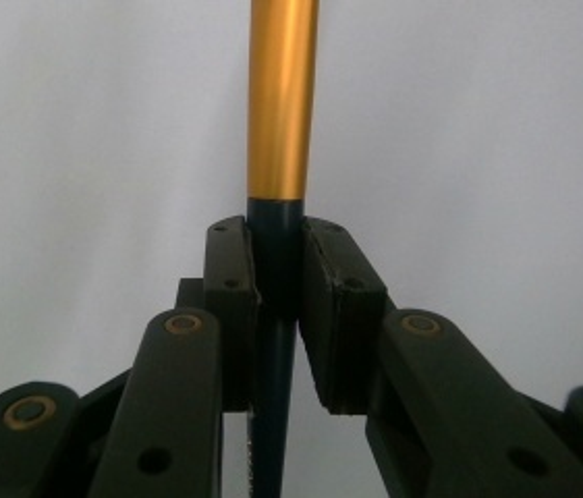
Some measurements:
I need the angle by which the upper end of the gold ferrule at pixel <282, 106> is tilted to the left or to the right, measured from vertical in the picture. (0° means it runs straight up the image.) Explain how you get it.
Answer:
Ends: upper <289, 0>; lower <275, 199>
Result: right by 4 degrees
